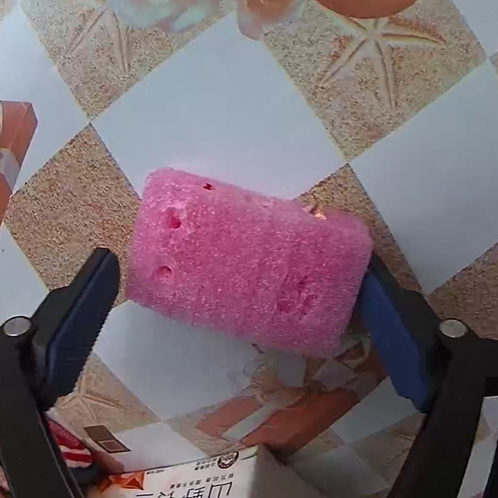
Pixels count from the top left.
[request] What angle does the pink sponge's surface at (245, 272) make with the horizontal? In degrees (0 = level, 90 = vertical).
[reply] 7°.
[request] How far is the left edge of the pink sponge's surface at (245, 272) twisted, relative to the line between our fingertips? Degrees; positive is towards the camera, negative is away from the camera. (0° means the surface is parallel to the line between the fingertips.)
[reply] -8
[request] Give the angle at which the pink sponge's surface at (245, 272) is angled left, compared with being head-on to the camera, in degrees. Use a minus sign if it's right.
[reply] 6
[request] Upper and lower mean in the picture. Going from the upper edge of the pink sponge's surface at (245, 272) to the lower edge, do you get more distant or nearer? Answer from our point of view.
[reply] More distant.
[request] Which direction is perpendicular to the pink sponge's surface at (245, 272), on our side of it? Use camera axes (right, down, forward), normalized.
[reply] x=-0.09, y=0.27, z=-0.96
